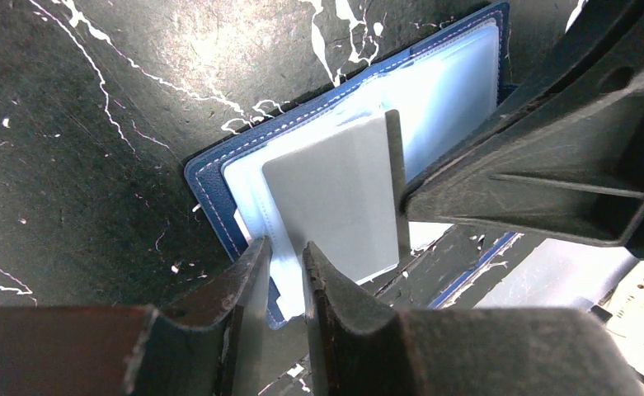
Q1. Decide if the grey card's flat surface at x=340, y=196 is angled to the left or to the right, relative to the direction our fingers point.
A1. right

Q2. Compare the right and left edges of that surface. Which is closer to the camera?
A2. left

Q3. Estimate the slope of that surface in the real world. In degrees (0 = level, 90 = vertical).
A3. 6°

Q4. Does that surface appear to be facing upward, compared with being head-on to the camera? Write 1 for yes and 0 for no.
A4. 0

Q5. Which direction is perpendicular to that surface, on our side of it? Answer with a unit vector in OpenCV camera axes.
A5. x=0.47, y=0.43, z=-0.77

